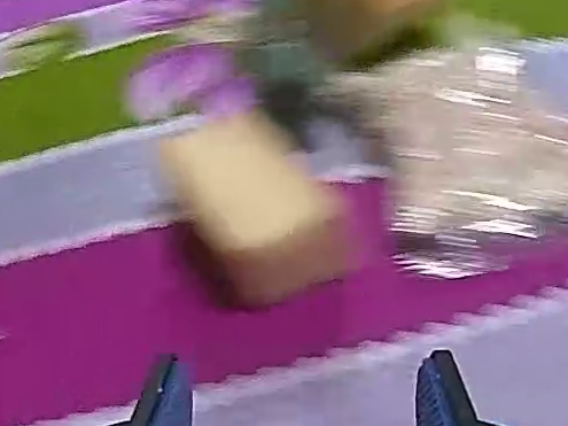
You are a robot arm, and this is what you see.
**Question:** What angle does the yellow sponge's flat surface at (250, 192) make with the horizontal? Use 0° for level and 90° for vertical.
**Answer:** 7°

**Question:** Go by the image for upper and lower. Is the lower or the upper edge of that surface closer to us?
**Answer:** lower

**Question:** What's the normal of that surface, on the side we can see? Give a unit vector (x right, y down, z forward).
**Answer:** (-0.17, -0.61, -0.78)

